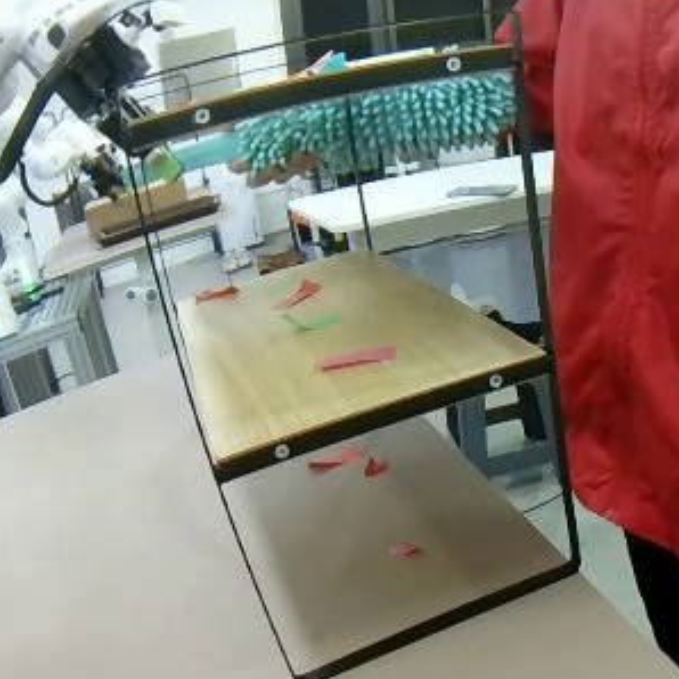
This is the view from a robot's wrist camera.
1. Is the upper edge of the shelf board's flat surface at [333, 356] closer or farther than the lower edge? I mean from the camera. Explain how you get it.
Normal (right, down, forward): [-0.22, -0.93, -0.31]
Result: Farther.
